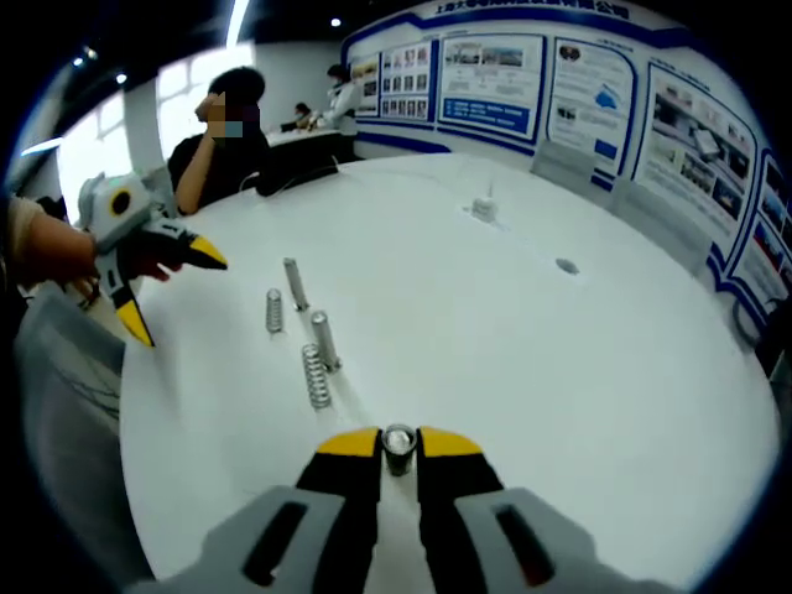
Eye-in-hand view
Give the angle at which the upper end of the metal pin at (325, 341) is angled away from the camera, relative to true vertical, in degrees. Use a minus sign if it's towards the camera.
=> 0
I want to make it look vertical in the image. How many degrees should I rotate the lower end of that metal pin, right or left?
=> Turn it left by 15°.
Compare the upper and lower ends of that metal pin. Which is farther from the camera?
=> Lower.
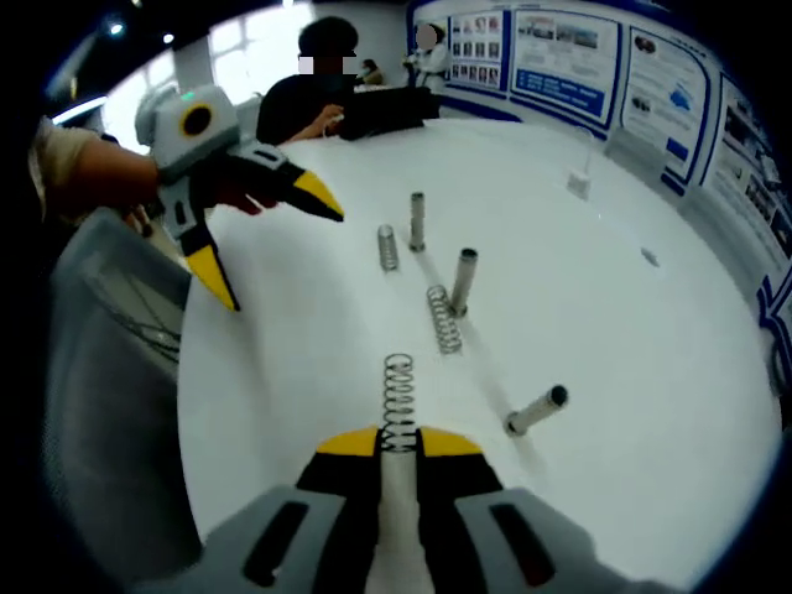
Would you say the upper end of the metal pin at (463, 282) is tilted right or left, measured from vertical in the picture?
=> Right.
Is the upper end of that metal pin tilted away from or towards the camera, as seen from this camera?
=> Towards.
